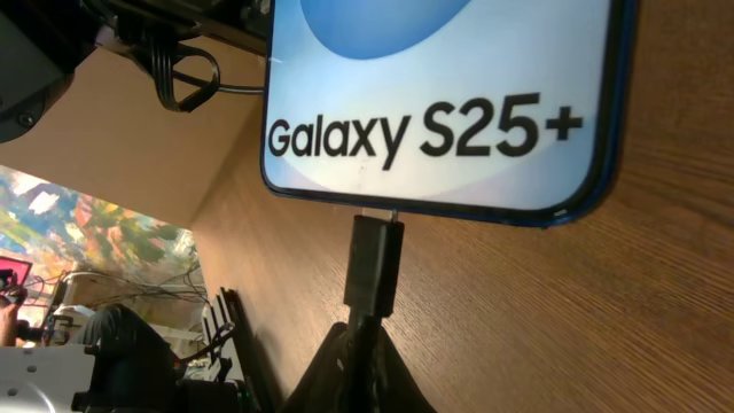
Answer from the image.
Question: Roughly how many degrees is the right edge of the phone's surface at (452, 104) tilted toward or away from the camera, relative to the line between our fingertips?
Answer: 39 deg toward

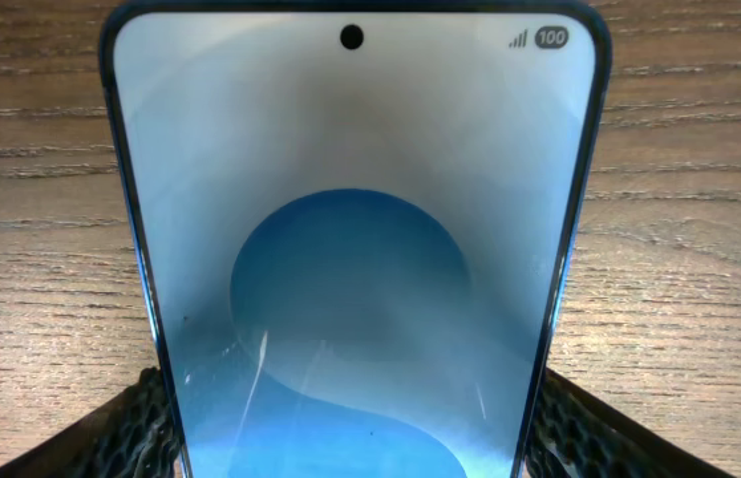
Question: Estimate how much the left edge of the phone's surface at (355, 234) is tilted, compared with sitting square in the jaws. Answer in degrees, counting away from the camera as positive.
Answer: 1

